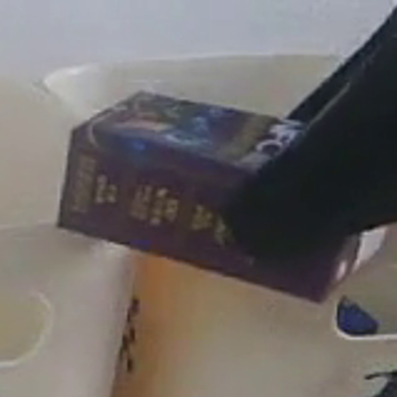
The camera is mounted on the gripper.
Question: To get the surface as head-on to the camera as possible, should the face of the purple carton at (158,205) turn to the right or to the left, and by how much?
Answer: Turn it right by 30 degrees.

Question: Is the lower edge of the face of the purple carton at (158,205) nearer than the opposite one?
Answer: No.

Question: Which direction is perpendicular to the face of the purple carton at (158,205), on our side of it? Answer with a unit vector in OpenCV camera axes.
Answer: [-0.45, 0.28, -0.85]

